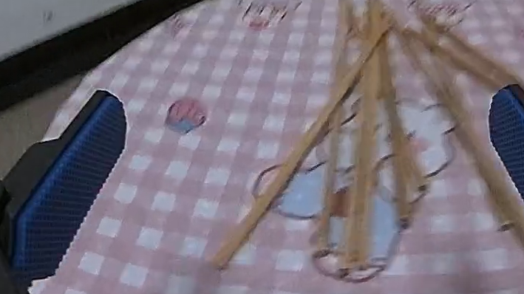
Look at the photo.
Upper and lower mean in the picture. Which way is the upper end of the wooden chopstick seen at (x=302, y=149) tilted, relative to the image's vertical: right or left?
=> Right.
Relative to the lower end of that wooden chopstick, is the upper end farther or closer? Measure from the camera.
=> Farther.
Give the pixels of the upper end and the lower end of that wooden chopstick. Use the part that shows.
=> (x=384, y=26) and (x=214, y=266)
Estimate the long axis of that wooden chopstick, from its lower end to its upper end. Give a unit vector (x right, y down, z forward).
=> (0.53, -0.69, 0.50)
